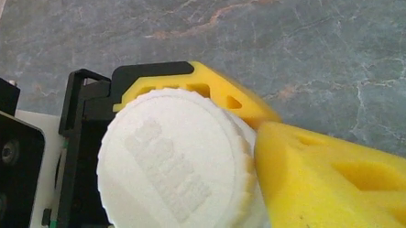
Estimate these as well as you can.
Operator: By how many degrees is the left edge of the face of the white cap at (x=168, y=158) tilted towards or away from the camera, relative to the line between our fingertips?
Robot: away from the camera by 25 deg
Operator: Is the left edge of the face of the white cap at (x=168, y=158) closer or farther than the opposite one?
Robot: farther
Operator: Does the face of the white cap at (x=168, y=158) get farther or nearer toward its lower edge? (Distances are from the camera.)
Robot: nearer
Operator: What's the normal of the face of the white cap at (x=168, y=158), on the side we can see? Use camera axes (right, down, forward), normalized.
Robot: x=-0.24, y=-0.27, z=-0.93
